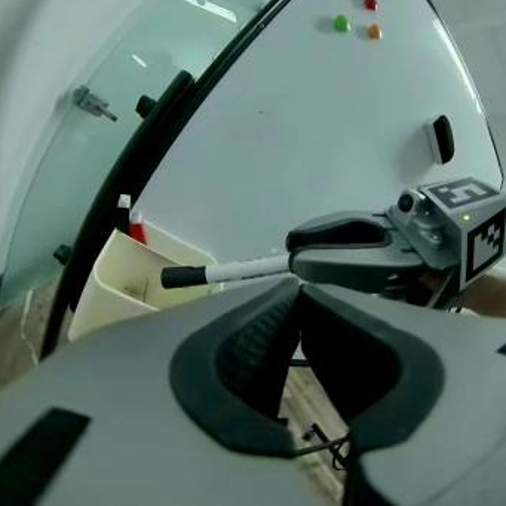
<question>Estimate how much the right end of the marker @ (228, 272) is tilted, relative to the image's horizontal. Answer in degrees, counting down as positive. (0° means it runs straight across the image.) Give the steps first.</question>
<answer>Ends: right (290, 263); left (162, 279)
Result: -7</answer>
